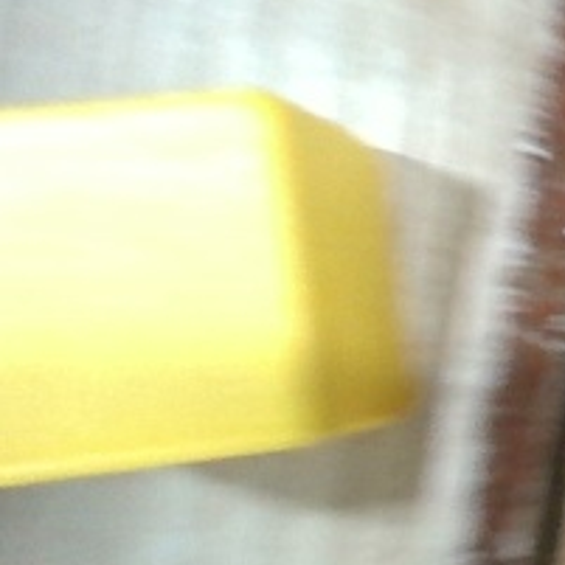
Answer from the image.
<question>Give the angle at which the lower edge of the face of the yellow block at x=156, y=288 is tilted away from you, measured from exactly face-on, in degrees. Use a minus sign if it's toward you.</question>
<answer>-1</answer>
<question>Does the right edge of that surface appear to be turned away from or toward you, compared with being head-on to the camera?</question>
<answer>Toward.</answer>
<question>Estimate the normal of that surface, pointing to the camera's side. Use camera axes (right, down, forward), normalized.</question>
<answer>(-0.27, -0.02, -0.96)</answer>
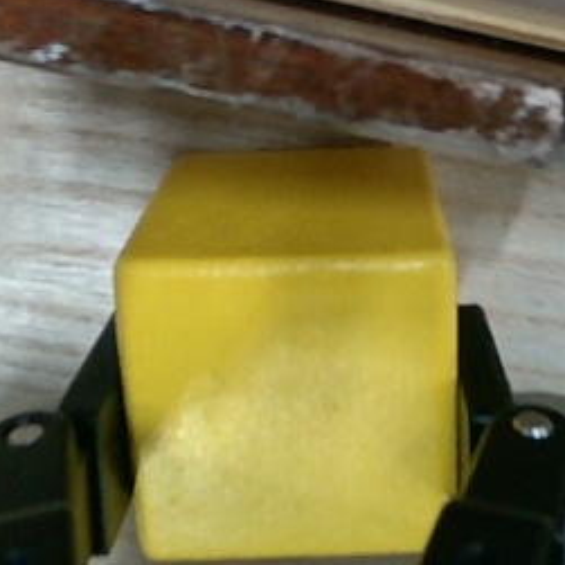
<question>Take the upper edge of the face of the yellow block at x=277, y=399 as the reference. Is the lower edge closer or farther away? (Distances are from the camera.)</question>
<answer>Farther away.</answer>
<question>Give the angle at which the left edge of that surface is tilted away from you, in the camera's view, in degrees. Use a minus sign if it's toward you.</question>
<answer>4</answer>
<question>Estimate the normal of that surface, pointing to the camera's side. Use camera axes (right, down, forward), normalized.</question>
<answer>(-0.06, 0.42, -0.91)</answer>
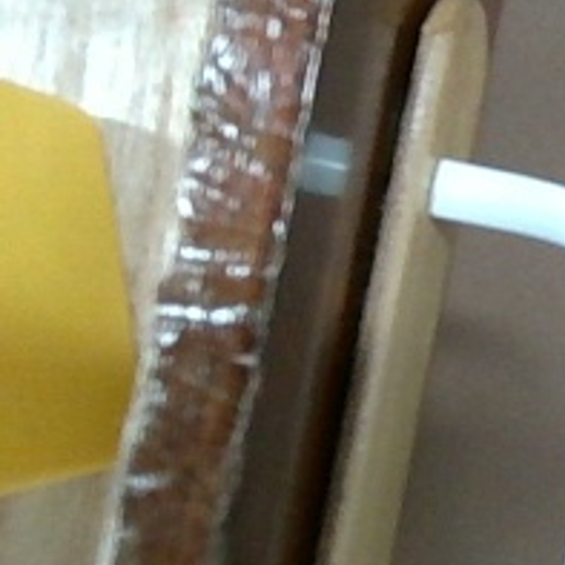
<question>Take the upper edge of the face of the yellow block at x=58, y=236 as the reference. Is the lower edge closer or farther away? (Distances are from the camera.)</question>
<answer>Closer.</answer>
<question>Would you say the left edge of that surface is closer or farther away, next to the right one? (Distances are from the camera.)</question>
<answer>Closer.</answer>
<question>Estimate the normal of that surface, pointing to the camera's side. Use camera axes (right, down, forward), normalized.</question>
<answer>(0.77, -0.15, -0.62)</answer>
